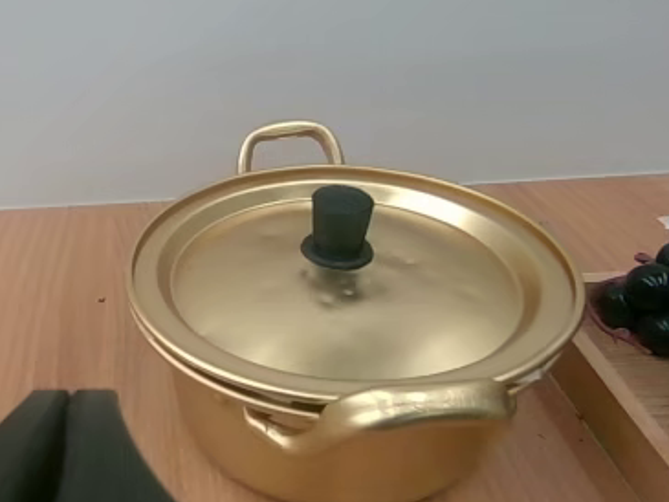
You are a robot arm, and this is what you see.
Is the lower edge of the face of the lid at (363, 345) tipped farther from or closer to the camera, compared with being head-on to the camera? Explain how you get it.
Normal (right, down, forward): [0.03, -0.86, -0.52]
Result: closer
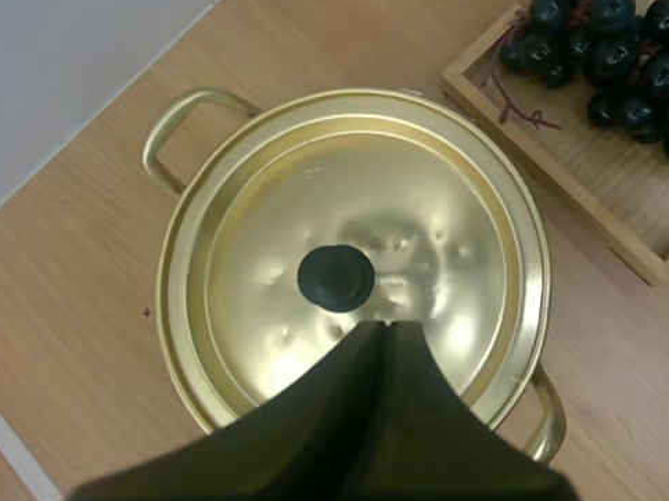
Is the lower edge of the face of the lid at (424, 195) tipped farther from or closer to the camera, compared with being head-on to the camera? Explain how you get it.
Normal (right, down, forward): [-0.30, -0.12, -0.95]
Result: closer
